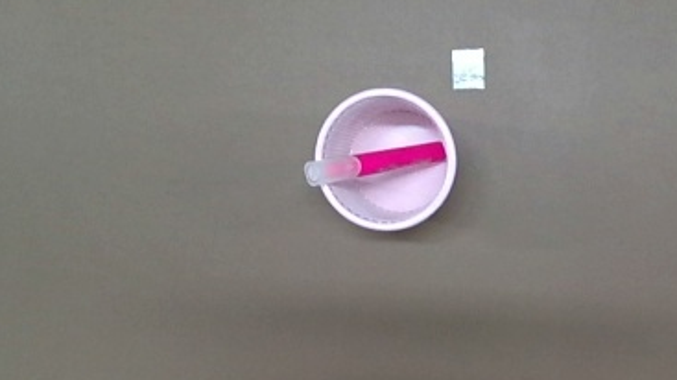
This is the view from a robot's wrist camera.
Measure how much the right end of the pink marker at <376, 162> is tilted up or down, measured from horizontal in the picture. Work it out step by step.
Ends: right <445, 149>; left <306, 175>
Result: 11 deg up

